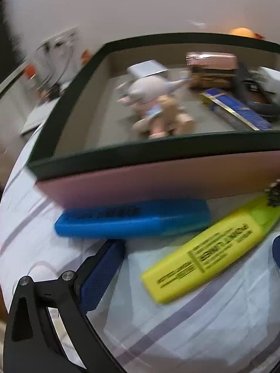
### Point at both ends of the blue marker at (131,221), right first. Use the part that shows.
(210,213) and (54,225)

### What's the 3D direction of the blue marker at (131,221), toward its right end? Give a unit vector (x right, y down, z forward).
(0.98, -0.10, -0.16)

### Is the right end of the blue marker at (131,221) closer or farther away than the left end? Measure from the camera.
closer

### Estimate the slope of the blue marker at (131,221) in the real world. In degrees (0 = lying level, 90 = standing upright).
1°

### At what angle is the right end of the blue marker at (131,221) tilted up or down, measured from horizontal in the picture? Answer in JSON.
{"direction": "up", "degrees": 4}

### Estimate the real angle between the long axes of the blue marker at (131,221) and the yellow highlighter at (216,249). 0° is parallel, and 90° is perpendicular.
26°

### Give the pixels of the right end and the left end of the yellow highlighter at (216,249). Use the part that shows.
(279,199) and (149,291)

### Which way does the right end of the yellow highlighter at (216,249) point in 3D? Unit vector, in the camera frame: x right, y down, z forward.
(0.88, -0.48, 0.04)

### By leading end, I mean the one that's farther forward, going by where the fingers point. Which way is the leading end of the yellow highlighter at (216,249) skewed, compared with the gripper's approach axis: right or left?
right

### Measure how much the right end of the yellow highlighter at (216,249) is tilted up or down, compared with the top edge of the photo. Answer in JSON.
{"direction": "up", "degrees": 35}

